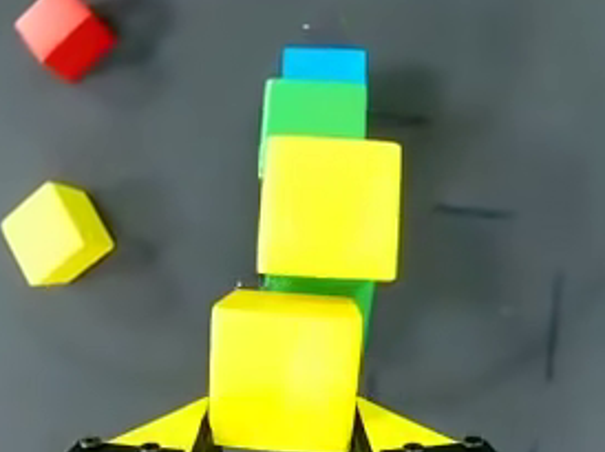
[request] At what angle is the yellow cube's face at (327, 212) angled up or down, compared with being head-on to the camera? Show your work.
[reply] Normal (right, down, forward): (-0.05, -0.05, -1.00)
Result: 5° up
